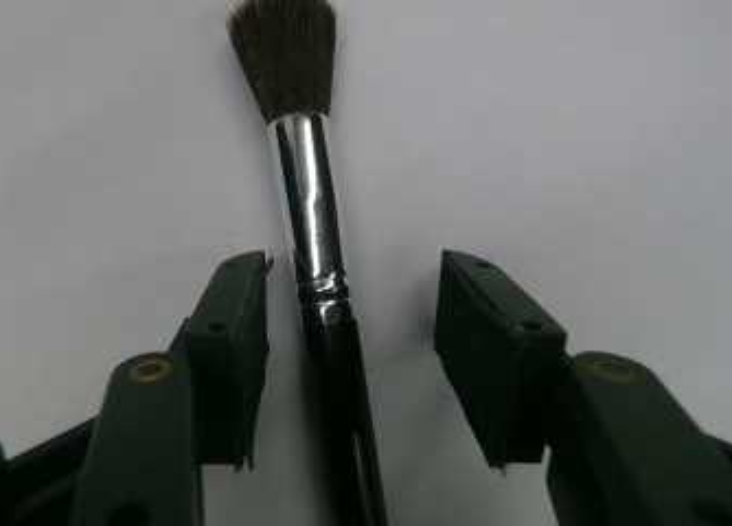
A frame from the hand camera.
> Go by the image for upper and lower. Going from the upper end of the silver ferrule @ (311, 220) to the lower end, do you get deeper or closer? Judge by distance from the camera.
closer
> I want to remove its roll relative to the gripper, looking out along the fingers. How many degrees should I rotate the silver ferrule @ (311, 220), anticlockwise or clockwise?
turn it clockwise by 10°
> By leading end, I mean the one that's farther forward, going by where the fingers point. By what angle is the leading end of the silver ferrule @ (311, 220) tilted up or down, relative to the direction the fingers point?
up by 66°
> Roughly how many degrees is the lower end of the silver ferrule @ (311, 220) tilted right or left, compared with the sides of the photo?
right by 10°
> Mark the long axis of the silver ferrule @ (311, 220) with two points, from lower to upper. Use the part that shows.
(329, 322) and (294, 114)
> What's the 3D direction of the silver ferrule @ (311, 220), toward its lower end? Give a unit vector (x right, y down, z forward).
[0.17, 0.98, -0.09]
